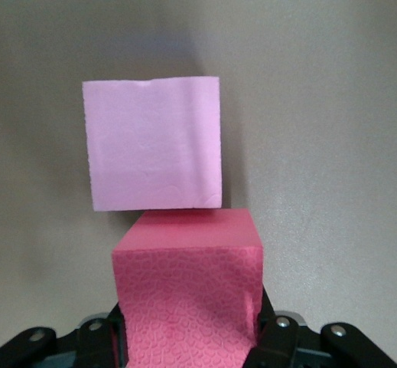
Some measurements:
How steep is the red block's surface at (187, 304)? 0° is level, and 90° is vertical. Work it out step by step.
Normal (right, down, forward): x=-0.03, y=0.14, z=-0.99
Up: x=-0.06, y=0.16, z=-0.98
Result: 2°
